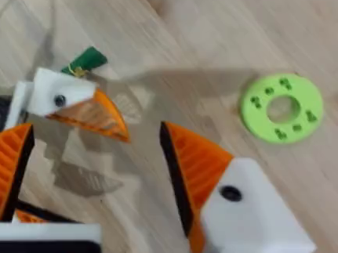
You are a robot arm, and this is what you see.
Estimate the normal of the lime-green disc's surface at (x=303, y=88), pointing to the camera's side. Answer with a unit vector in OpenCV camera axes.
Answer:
x=0.06, y=0.18, z=-0.98
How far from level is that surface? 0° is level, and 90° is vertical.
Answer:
0 deg
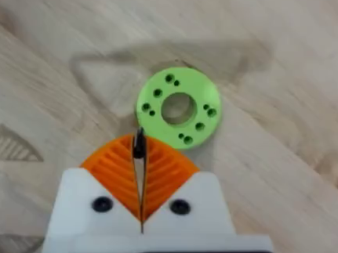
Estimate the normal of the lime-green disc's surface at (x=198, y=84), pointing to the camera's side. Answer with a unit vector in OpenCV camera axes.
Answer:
x=0.11, y=0.23, z=-0.97
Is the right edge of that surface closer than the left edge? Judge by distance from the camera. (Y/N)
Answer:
N
